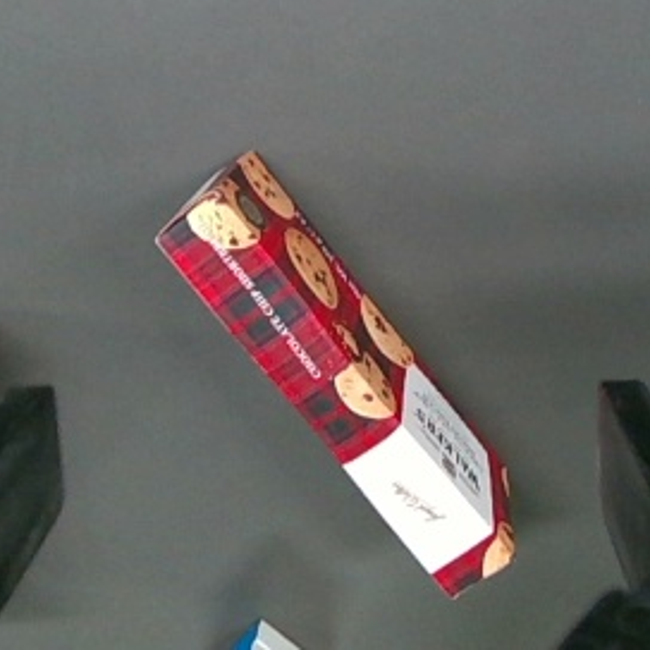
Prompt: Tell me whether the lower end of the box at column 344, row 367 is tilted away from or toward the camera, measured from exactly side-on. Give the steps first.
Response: Ends: lower column 500, row 569; upper column 202, row 184
Axis, upper to lower (right, down, forward): x=0.61, y=0.76, z=0.22
Result: away from the camera

